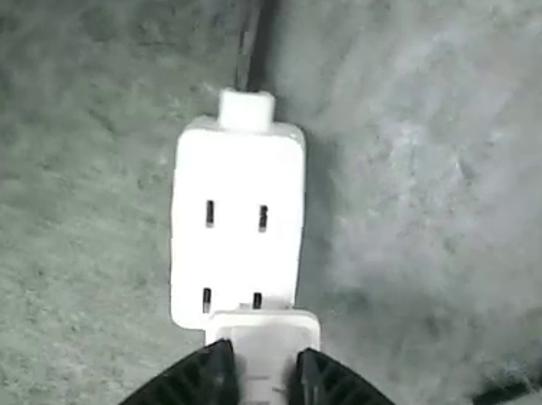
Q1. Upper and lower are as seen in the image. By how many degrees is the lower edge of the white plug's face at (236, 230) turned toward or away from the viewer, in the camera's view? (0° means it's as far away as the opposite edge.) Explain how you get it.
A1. Normal (right, down, forward): (-0.18, 0.01, -0.98)
Result: 3 degrees away

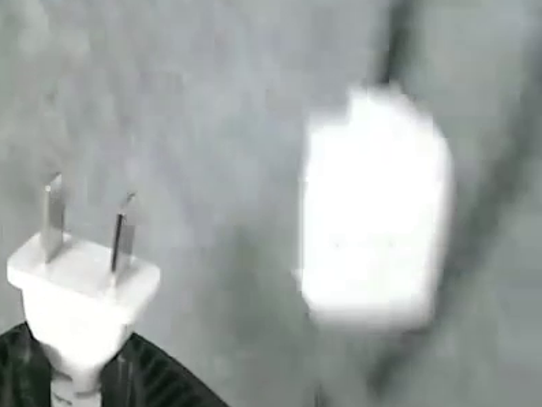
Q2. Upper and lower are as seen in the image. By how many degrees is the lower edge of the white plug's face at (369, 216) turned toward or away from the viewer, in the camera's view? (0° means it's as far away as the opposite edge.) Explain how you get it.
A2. Normal (right, down, forward): (0.02, 0.47, -0.88)
Result: 29 degrees away

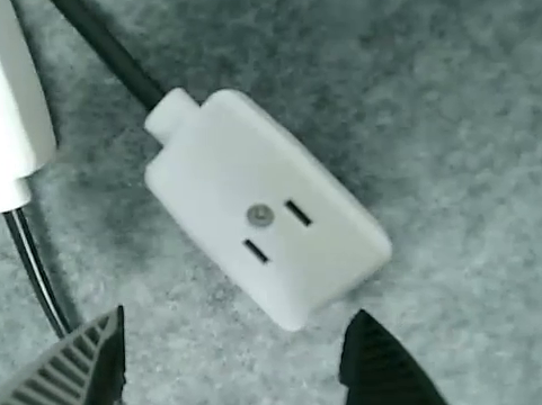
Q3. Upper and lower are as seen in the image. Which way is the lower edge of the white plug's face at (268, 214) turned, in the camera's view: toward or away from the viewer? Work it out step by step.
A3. Normal (right, down, forward): (-0.02, 0.22, -0.98)
Result: away

